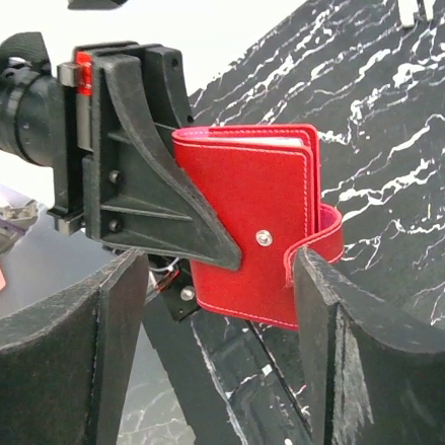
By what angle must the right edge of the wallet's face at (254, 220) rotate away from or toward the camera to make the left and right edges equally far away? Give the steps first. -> Normal (right, down, forward): (-0.44, 0.39, -0.81)
Result: Turn it 24° away from the camera
